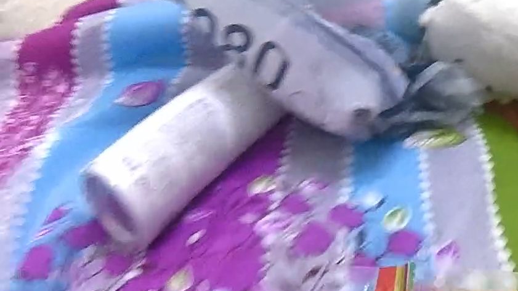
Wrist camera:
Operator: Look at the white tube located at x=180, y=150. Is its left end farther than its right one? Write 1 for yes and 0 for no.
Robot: 0
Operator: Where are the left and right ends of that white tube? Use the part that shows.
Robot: x=102, y=225 and x=266, y=83
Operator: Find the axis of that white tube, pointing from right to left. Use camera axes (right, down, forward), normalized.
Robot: x=-0.60, y=0.52, z=-0.60
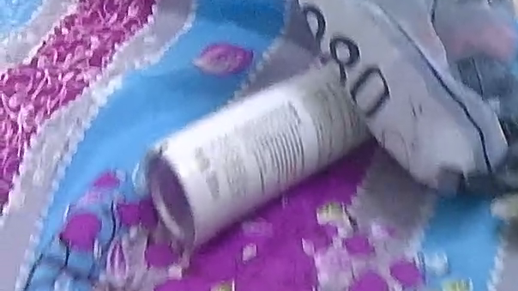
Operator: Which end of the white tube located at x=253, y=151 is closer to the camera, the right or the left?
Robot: the left end
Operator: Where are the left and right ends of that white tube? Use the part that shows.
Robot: x=157, y=212 and x=355, y=97
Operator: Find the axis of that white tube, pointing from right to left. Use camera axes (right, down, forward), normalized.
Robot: x=-0.78, y=0.39, z=-0.49
